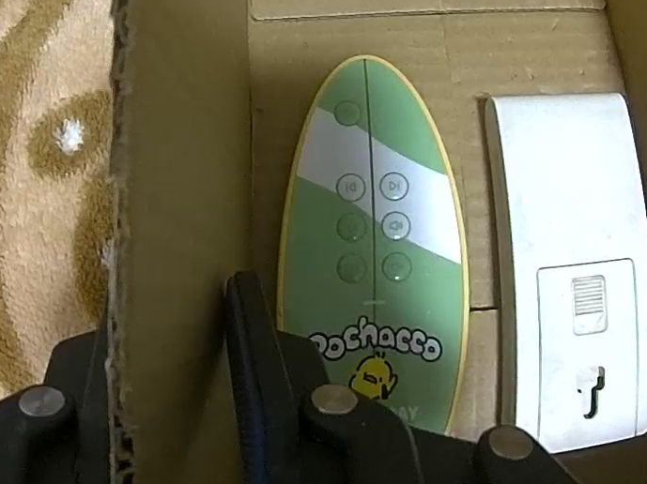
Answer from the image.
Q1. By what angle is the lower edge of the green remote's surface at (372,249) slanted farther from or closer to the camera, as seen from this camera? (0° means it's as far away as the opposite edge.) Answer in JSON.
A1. {"direction": "closer", "degrees": 8}

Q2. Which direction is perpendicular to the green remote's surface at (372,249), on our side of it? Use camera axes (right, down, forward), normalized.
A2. (-0.01, -0.15, -0.99)

